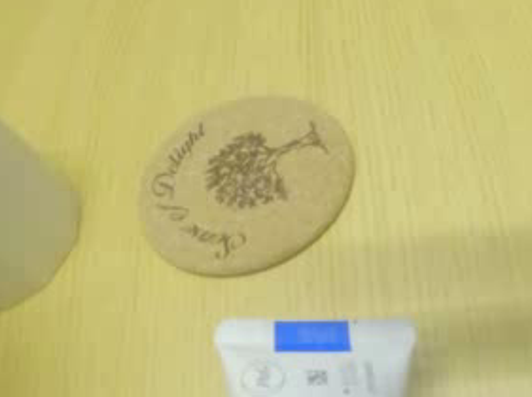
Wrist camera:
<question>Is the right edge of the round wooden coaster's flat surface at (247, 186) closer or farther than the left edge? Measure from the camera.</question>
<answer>closer</answer>
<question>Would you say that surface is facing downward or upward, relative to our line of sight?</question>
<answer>upward</answer>
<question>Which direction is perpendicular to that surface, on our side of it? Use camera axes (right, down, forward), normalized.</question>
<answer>[-0.30, -0.50, -0.81]</answer>
